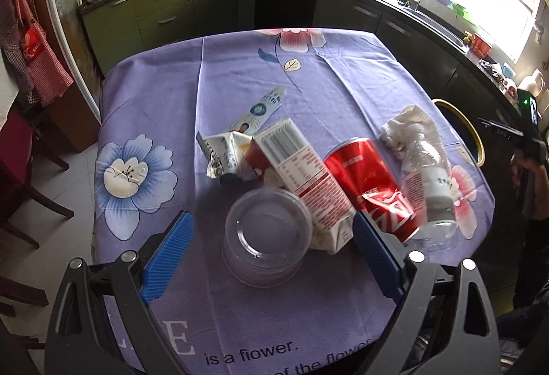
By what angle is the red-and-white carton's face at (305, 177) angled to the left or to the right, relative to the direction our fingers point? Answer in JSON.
{"direction": "right", "degrees": 13}
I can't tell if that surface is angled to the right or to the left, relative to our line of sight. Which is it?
right
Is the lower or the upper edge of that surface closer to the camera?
the lower edge
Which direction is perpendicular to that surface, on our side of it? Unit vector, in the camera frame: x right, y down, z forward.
[0.21, -0.16, -0.96]
